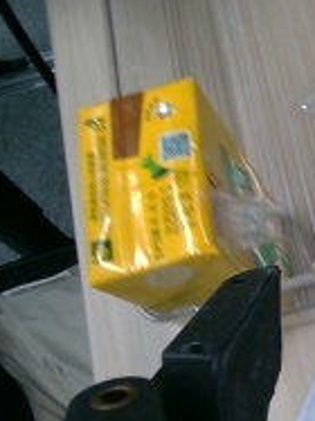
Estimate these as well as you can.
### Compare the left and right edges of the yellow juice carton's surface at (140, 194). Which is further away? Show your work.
Normal (right, down, forward): (-0.47, -0.37, -0.81)
Result: left

